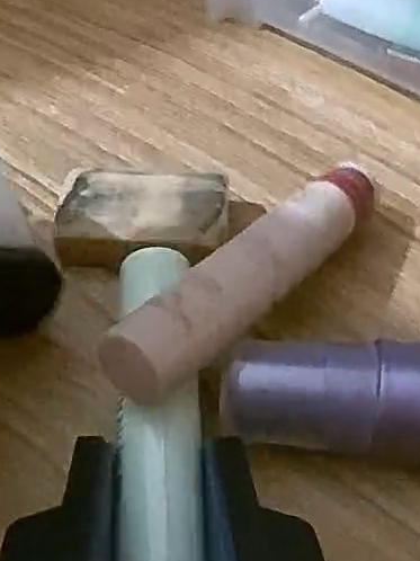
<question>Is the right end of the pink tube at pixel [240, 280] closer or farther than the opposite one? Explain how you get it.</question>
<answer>Ends: right [365, 174]; left [114, 385]
Axis, left to right (right, down, forward): (0.61, -0.48, 0.63)
Result: farther</answer>
